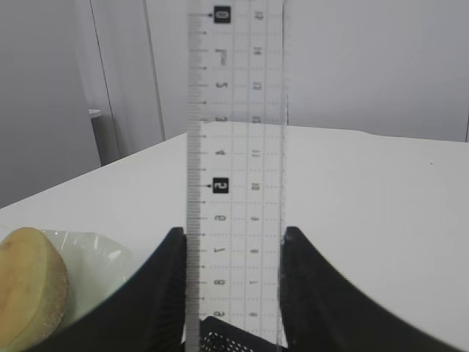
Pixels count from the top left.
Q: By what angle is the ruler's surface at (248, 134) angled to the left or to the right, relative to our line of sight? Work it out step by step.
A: Normal (right, down, forward): [0.04, 0.12, -0.99]
Result: 5 degrees right
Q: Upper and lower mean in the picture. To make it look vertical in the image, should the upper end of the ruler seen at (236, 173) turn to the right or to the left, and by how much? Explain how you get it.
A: Ends: upper (236, 0); lower (236, 351)
Result: 0 degrees
